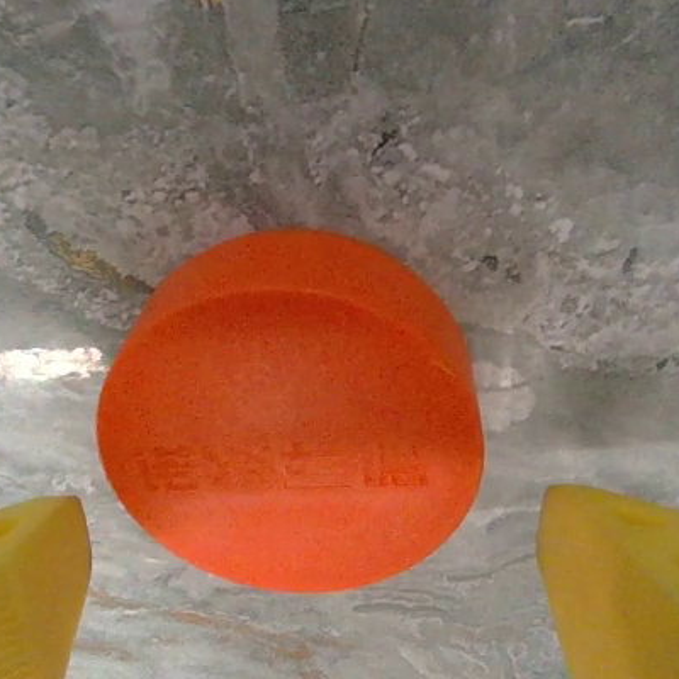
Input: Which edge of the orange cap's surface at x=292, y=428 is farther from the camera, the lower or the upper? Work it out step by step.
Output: Normal (right, down, forward): [-0.02, 0.50, -0.87]
Result: Lower.
